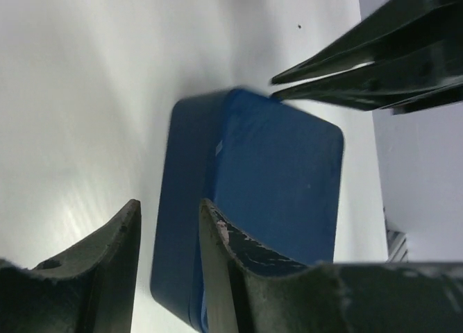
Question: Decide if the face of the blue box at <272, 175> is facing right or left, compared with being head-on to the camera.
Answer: Right

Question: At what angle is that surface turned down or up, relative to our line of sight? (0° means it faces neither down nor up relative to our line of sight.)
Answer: Down by 7°

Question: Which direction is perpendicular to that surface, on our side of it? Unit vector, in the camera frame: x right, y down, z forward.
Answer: [0.70, 0.06, -0.71]

